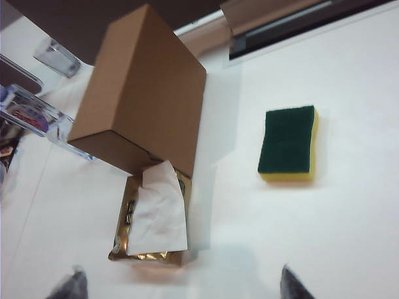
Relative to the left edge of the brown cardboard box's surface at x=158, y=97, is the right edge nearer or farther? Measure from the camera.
farther
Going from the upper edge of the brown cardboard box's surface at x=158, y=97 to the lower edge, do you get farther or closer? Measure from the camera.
closer
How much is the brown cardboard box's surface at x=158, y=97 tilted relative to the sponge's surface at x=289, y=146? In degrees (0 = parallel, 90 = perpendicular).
86°
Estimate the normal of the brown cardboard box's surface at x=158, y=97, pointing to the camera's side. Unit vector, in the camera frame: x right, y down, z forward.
[0.82, -0.17, -0.55]
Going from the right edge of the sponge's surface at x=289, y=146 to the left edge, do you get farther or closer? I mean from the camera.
farther
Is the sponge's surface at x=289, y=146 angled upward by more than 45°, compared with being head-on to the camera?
no
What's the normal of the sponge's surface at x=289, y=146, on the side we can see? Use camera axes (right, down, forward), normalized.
[-0.51, -0.45, -0.73]
